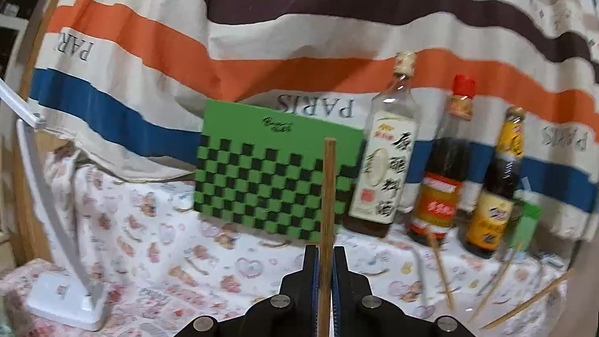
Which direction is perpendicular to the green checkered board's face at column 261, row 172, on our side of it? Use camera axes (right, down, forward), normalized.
x=-0.10, y=0.16, z=-0.98
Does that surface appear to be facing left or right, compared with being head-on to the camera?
Left.
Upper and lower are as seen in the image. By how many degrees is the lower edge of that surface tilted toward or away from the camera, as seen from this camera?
11° away from the camera.
